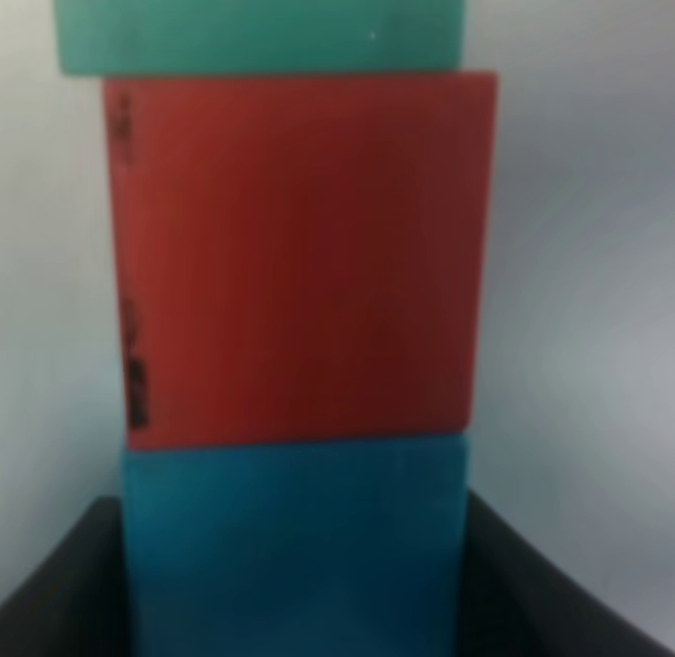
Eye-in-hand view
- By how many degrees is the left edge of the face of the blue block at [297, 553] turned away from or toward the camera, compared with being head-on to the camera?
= 11 deg toward.
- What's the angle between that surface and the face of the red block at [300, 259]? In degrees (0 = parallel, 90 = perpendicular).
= 3 deg.
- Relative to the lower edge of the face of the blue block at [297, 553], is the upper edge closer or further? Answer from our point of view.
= Closer.
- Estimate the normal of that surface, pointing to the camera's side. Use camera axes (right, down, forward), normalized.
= [0.21, 0.22, -0.95]
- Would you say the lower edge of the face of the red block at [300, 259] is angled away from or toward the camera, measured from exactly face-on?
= Away.
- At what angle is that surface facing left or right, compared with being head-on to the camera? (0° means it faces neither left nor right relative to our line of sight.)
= 10 deg right.
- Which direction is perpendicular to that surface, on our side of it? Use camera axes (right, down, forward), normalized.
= [0.21, 0.27, -0.94]
